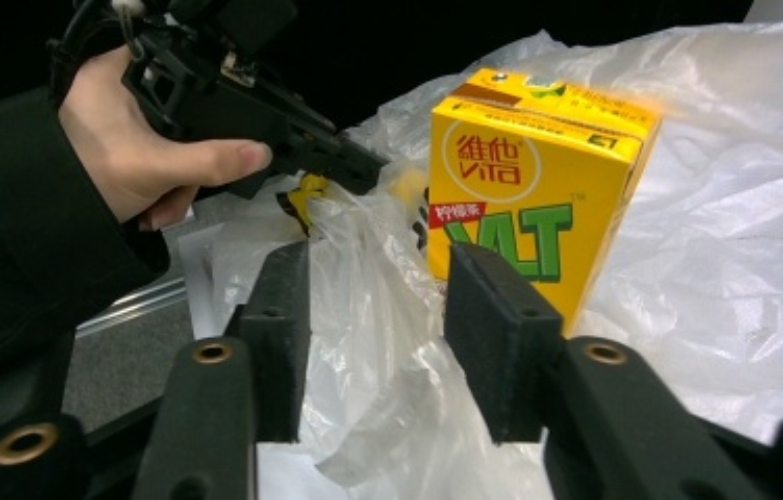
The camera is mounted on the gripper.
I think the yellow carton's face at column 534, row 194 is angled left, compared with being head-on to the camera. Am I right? Yes.
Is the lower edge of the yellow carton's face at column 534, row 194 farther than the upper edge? Yes.
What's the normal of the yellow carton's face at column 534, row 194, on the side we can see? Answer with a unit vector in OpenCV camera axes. [-0.55, 0.59, -0.59]
